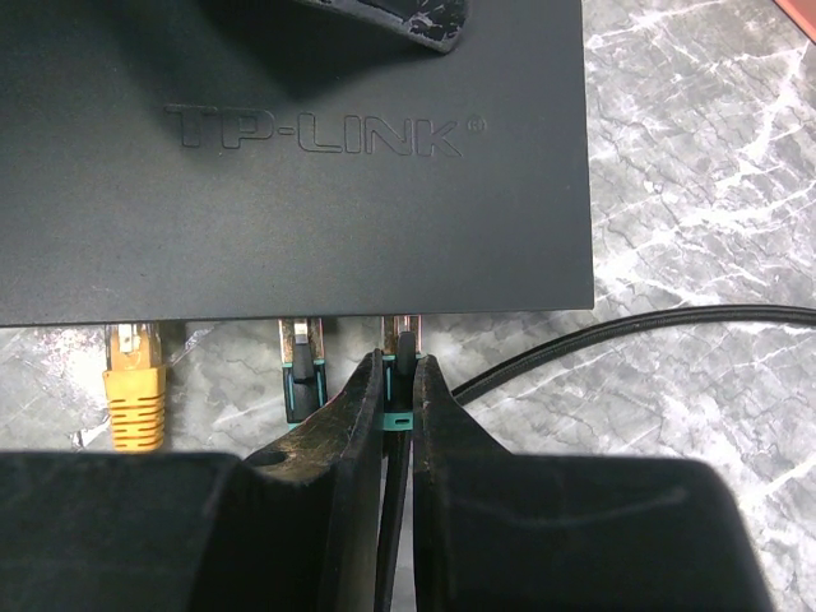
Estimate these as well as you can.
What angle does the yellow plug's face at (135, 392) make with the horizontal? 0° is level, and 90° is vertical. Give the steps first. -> Normal (right, down, forward): (0.34, 0.00, -0.94)
Up: (0.21, -0.06, -0.98)
Result: 8 deg
